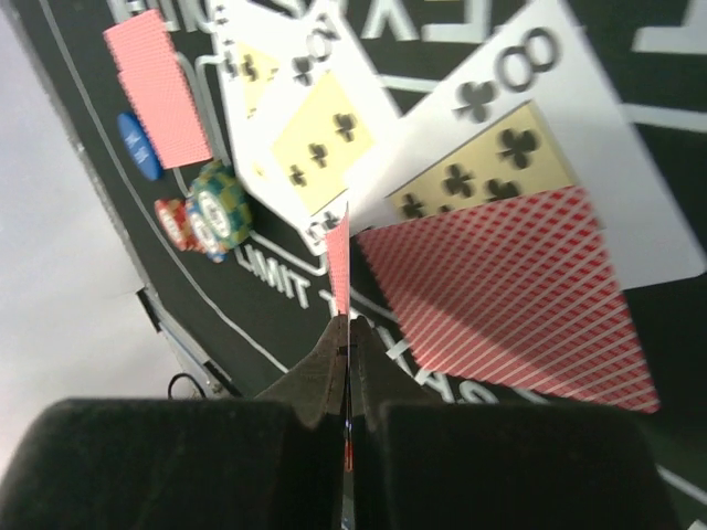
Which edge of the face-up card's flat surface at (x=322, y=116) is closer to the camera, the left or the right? The right edge.
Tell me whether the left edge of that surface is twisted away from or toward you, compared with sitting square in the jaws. Away from me.
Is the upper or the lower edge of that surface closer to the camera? The upper edge.
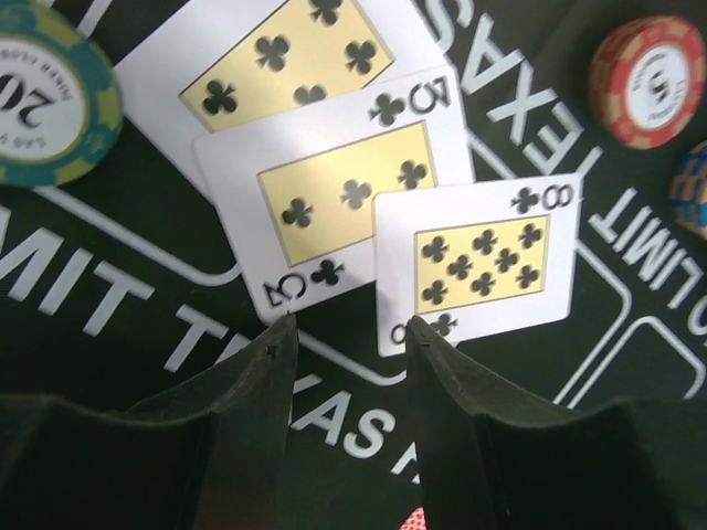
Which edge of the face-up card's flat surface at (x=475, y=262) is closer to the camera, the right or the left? The left edge.
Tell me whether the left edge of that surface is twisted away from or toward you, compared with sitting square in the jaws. Toward me.
